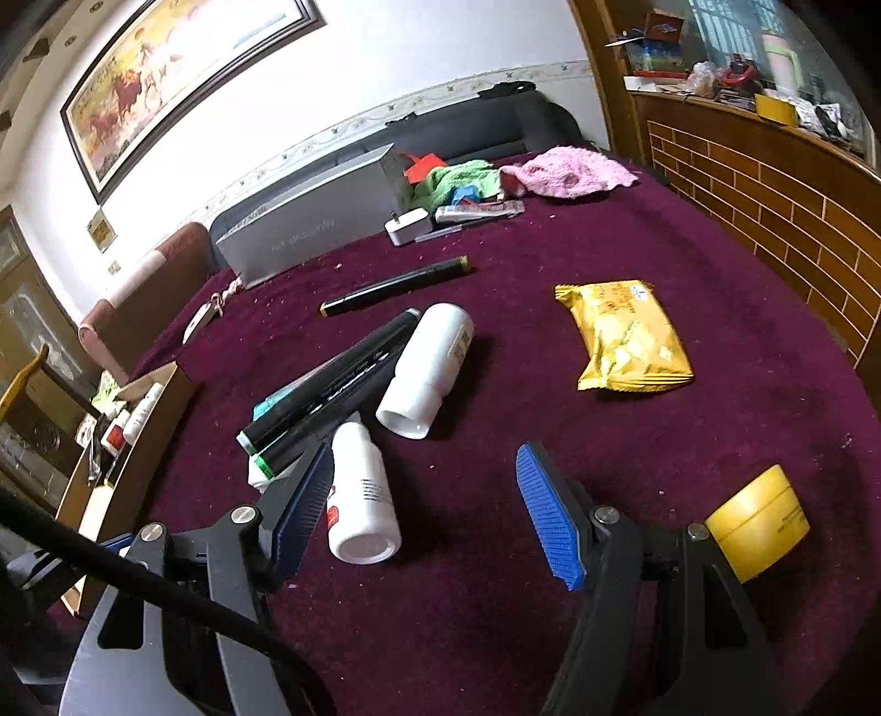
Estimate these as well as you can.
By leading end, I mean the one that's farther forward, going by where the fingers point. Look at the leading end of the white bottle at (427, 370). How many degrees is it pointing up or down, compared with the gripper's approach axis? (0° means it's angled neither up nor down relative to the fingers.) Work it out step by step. Ends: upper (456, 305); lower (399, 435)
Axis, lower to upper (right, down, forward): x=0.33, y=-0.79, z=0.51
Fingers: x=-0.05, y=-0.25, z=0.97
Result: Up by 44 degrees
